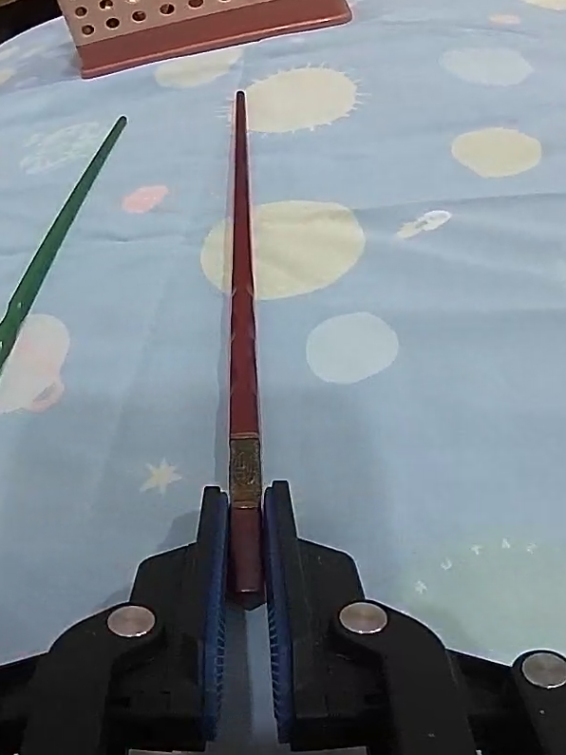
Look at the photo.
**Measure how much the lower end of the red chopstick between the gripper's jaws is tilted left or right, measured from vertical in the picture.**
1° right

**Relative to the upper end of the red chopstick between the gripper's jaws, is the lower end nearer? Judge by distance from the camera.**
yes

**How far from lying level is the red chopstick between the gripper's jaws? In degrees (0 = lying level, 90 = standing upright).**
2°

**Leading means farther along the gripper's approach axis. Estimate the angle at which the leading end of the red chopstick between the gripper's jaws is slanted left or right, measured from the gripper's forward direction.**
1° left

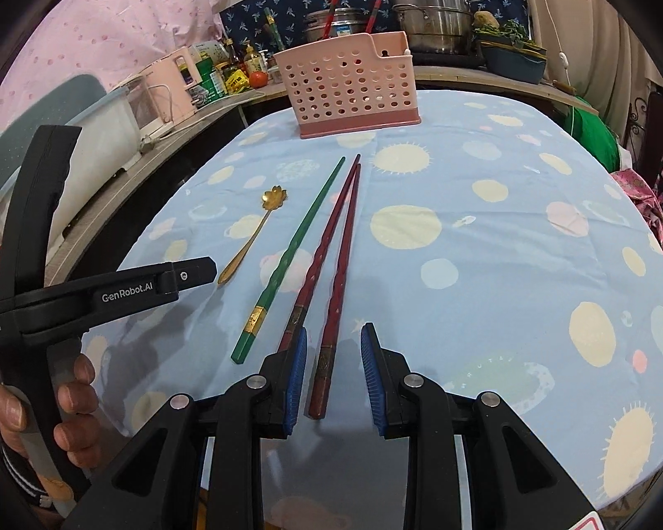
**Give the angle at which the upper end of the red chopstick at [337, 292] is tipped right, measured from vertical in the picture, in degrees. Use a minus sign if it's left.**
10

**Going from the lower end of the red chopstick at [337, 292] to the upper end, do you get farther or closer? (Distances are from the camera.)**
farther

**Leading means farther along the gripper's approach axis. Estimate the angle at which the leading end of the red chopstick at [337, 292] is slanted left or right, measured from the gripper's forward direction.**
11° right

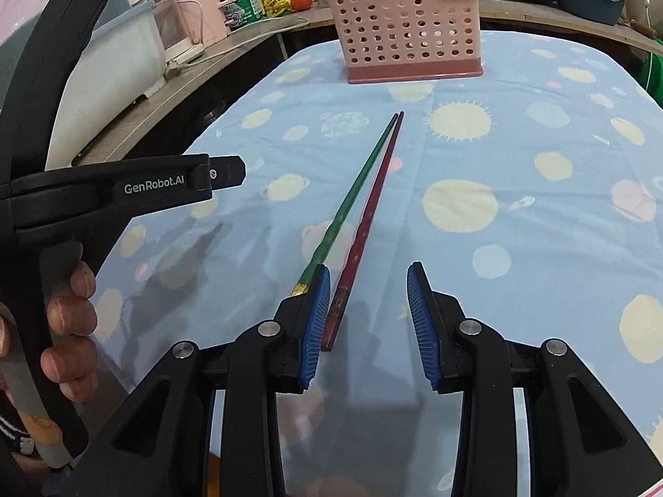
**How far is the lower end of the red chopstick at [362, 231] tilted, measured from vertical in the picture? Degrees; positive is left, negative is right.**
18

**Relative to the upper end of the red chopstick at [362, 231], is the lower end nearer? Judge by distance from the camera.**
yes

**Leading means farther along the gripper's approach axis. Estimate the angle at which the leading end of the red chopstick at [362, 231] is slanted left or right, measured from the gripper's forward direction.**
17° right

